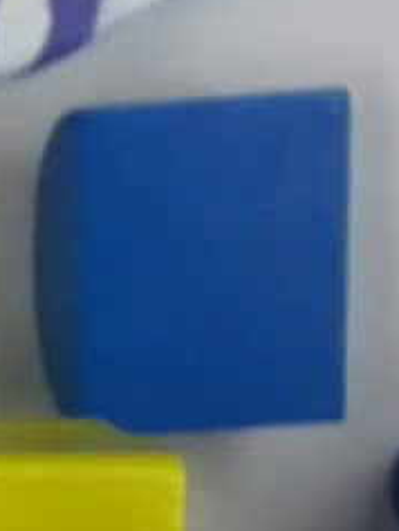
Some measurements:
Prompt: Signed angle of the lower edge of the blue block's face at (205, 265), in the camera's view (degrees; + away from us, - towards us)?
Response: 8

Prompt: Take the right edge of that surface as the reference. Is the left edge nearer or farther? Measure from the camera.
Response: Nearer.

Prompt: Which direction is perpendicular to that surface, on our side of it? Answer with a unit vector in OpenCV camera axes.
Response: (0.25, 0.13, -0.96)

